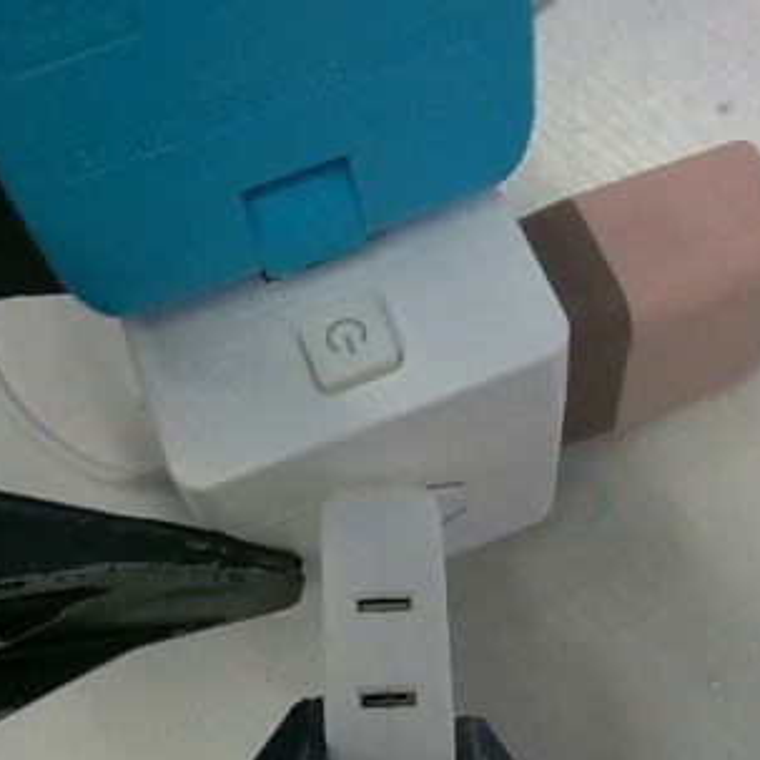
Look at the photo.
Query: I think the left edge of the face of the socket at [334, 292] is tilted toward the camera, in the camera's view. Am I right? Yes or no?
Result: no
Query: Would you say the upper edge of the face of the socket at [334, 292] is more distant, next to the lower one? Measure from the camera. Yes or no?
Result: yes
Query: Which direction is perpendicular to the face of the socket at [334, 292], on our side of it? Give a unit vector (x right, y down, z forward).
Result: (-0.14, -0.42, -0.90)
